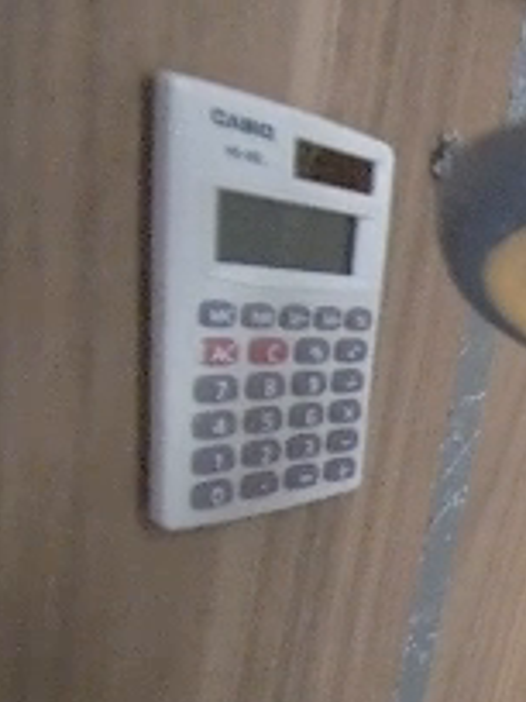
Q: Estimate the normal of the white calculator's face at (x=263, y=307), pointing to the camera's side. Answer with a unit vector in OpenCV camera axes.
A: (0.71, 0.25, -0.66)
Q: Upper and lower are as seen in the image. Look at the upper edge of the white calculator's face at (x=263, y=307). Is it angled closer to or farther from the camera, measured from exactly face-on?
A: closer to the camera
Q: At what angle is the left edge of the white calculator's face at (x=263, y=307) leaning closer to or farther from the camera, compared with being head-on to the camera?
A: closer to the camera by 47°
